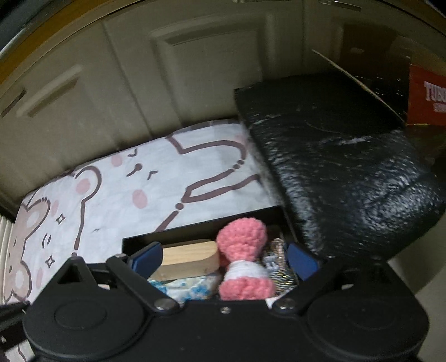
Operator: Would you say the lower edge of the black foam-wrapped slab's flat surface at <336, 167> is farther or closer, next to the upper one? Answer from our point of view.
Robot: Closer.
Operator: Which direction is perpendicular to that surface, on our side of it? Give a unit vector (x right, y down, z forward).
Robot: x=-0.23, y=-0.55, z=-0.80
